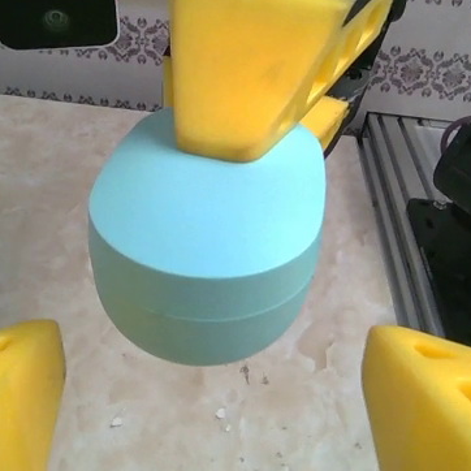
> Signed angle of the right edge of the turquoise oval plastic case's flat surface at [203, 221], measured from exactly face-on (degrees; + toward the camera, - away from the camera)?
-3
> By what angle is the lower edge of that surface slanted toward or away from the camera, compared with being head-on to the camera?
46° toward the camera
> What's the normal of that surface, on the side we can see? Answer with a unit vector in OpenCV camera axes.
(0.07, -0.70, -0.72)
